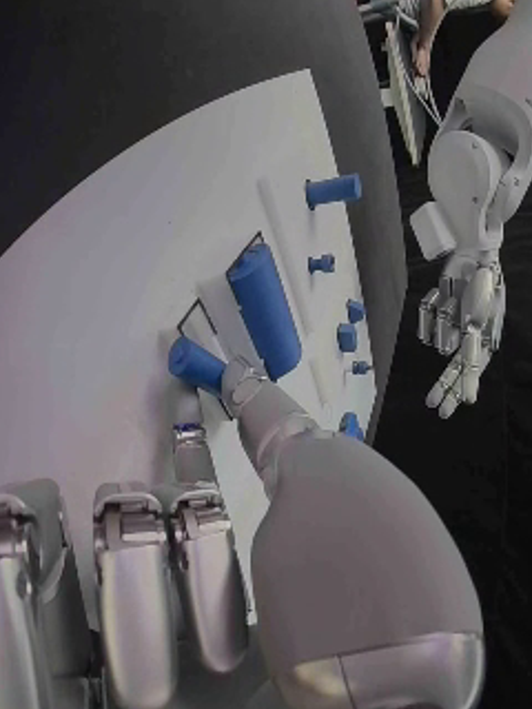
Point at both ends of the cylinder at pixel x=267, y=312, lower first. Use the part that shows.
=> x=288, y=373 and x=244, y=250
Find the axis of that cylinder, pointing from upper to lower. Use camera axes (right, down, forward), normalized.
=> [0.37, 0.77, 0.53]
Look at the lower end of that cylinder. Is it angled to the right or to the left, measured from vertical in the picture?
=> to the right
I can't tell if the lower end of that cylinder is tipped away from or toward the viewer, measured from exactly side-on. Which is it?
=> away from the viewer
